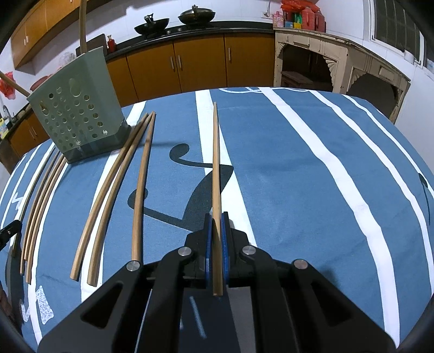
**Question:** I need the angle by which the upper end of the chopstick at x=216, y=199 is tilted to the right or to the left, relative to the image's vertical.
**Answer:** 1 degree left

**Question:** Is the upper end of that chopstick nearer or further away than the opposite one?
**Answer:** further away

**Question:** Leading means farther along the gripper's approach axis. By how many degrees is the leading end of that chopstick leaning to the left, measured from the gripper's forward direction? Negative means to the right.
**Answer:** 1

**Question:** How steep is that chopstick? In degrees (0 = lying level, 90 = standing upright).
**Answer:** 2 degrees

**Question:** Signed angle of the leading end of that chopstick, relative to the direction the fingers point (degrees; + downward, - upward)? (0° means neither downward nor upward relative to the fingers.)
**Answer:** -33

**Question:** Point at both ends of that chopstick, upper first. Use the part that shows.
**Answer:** x=215, y=102 and x=217, y=296

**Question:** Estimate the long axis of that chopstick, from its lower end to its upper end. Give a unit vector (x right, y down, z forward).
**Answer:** [-0.01, -0.74, 0.68]

